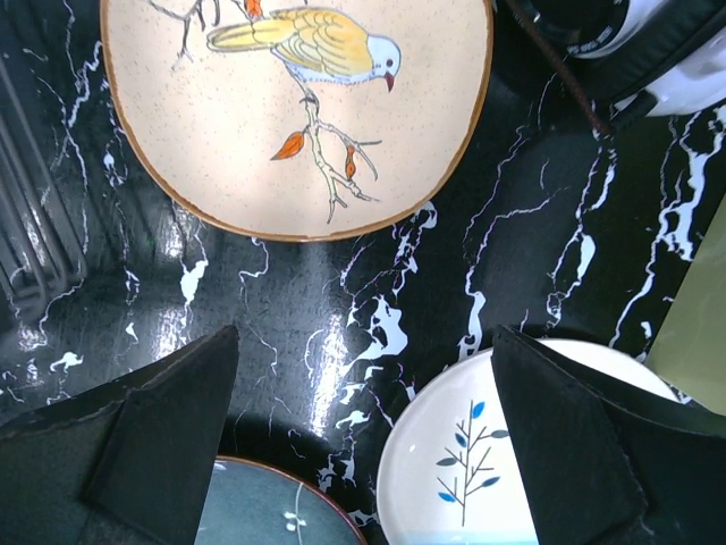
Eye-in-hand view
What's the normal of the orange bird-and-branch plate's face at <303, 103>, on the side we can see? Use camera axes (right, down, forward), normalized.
x=-0.02, y=0.18, z=-0.98
